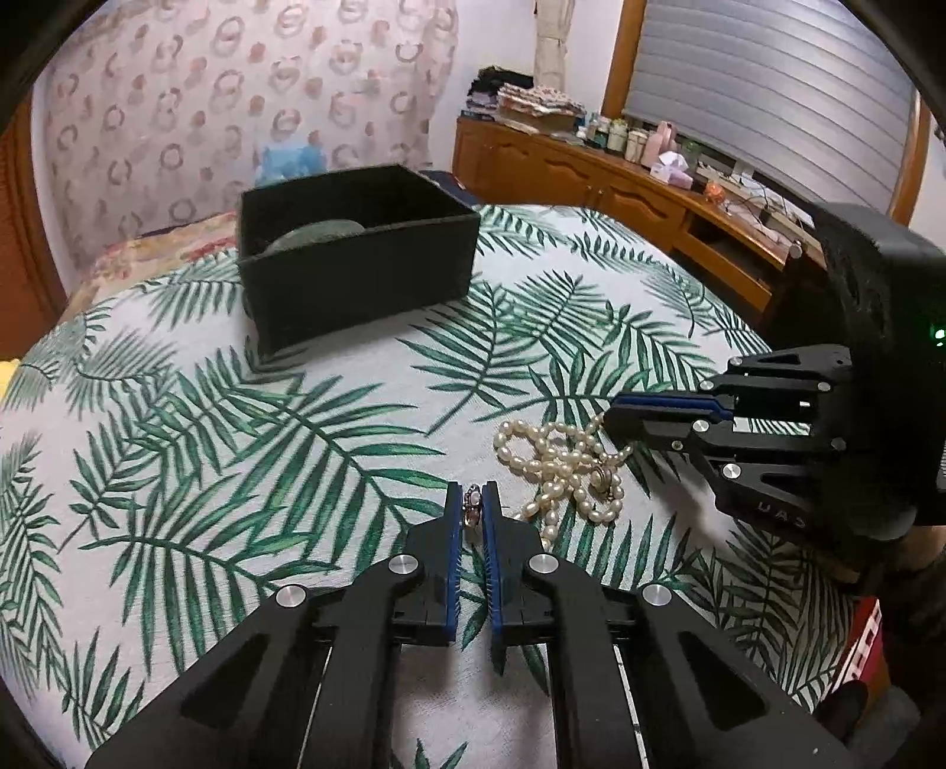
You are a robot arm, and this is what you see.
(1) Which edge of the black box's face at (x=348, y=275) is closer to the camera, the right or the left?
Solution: The left edge
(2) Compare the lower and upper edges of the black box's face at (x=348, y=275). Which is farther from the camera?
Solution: The lower edge
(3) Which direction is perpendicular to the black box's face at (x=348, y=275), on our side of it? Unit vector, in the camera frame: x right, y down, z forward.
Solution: [0.50, 0.70, -0.51]
